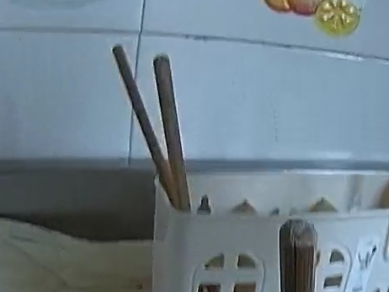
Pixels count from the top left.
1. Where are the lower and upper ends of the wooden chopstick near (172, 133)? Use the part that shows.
(185, 212) and (160, 54)
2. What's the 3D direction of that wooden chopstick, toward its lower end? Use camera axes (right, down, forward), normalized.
[0.10, 0.76, 0.65]
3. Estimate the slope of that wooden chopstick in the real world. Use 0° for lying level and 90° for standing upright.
65°.
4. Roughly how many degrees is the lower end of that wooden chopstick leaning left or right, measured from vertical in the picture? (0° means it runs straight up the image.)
9° right.
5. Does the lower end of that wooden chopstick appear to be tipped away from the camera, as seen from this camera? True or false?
True.
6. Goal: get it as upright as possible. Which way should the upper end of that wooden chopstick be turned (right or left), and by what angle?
Turn it 12° right.
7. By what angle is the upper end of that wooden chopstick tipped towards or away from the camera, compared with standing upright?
23° towards.
